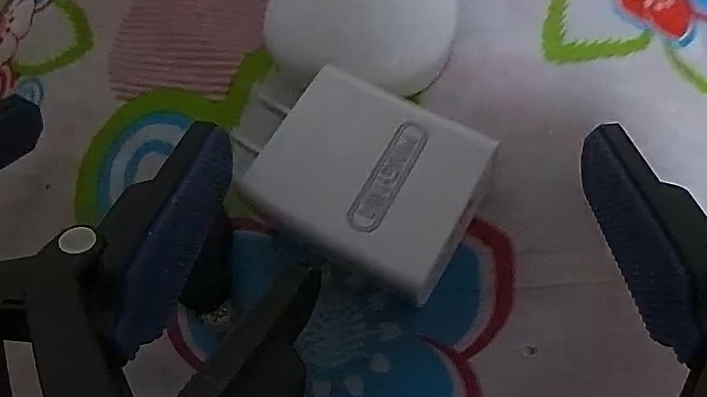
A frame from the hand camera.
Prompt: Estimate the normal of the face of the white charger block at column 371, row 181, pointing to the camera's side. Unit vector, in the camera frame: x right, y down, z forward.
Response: [-0.15, -0.31, -0.94]

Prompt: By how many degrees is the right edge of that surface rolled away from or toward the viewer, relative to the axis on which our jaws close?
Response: 4° toward.

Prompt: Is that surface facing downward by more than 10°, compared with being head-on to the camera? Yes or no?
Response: No.

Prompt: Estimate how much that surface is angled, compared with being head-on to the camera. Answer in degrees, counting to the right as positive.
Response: -8

